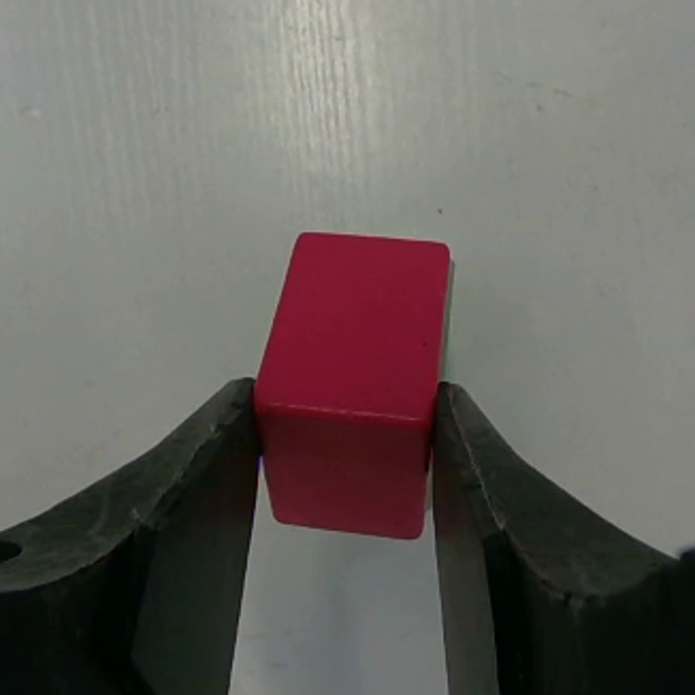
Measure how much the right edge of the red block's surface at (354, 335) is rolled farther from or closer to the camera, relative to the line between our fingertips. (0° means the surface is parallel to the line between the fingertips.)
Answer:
1° closer to the camera
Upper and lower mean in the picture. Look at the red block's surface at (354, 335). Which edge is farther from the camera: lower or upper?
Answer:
the upper edge
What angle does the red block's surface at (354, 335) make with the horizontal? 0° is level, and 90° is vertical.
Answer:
43°
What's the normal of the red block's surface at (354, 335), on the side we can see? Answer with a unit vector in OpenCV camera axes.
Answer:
x=-0.04, y=-0.59, z=-0.81
